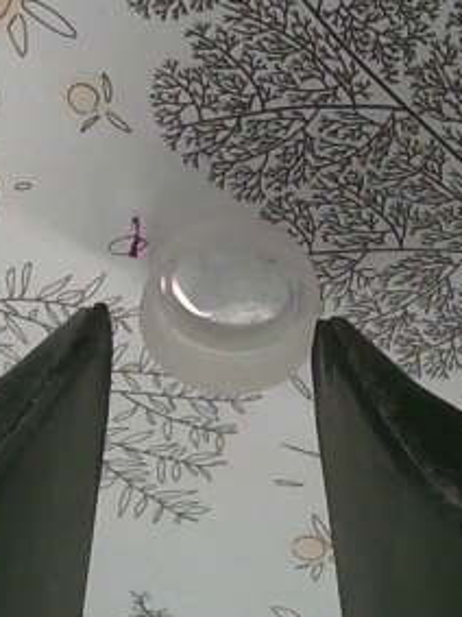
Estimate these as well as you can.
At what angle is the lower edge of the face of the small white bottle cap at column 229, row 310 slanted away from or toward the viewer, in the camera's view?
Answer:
29 degrees away from the viewer
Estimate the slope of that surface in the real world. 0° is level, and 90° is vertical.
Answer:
4 degrees
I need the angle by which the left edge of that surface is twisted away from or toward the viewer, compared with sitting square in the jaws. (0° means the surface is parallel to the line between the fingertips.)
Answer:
2 degrees away from the viewer
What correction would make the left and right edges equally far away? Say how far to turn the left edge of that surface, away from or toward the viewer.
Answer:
turn it 2 degrees toward the viewer
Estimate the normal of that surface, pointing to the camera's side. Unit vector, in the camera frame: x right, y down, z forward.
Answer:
x=-0.03, y=0.49, z=-0.87
